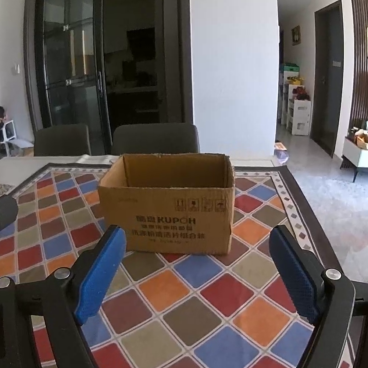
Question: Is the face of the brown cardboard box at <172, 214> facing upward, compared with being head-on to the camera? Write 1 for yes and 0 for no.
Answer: 0

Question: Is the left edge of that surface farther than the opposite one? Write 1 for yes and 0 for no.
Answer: 1

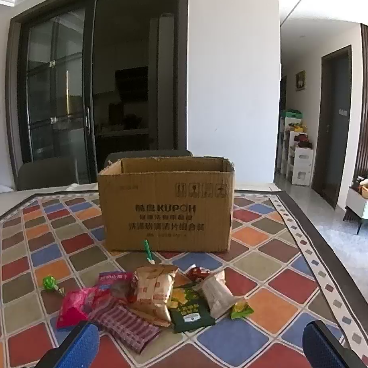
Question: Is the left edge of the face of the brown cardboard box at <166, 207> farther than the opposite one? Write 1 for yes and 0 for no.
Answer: 1

